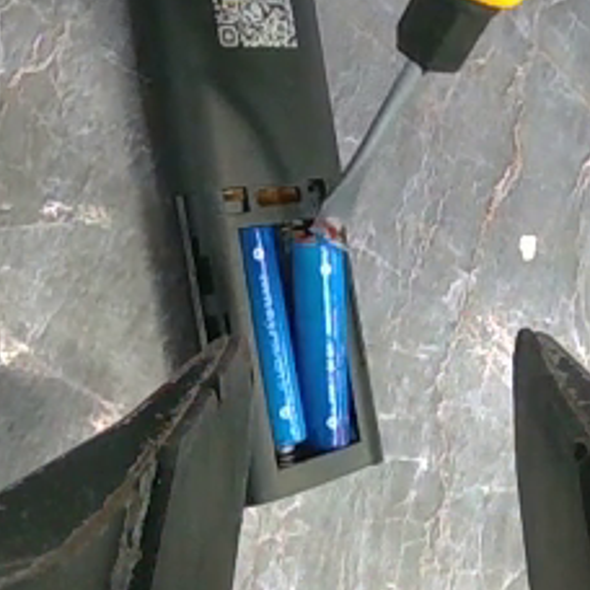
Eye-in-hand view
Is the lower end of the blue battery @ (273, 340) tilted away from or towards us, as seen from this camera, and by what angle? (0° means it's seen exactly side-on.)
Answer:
away from us by 6°
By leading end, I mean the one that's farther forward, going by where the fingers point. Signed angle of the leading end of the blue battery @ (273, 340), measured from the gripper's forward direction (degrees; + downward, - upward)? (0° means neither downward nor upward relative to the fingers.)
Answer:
-41
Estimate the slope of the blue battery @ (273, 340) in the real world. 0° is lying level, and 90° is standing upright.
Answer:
2°
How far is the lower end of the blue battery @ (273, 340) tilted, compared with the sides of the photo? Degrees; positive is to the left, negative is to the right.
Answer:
-9
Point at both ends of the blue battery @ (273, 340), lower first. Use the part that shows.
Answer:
(292, 456) and (255, 227)
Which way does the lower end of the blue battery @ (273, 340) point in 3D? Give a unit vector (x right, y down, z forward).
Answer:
x=0.16, y=0.99, z=0.07
